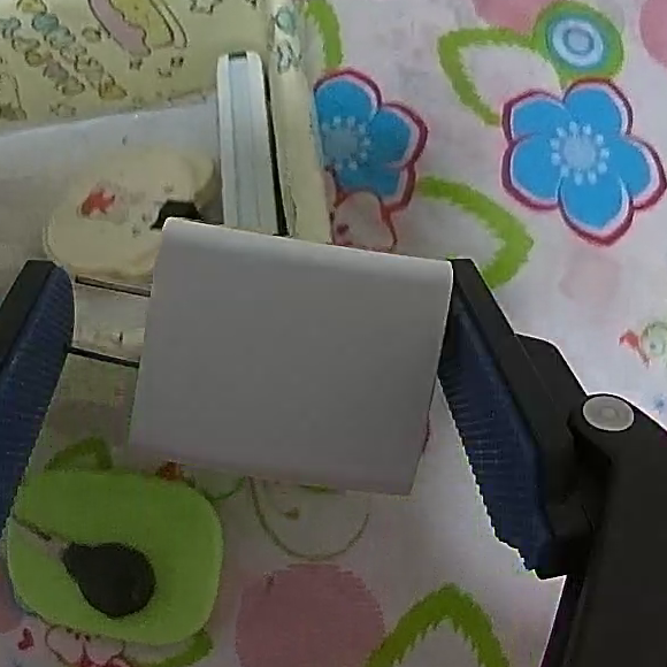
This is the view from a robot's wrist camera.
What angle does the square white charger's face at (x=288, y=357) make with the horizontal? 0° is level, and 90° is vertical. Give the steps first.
Normal (right, down, forward): (0.04, 0.11, -0.99)
Up: (-0.07, -0.24, -0.97)
Result: 21 degrees
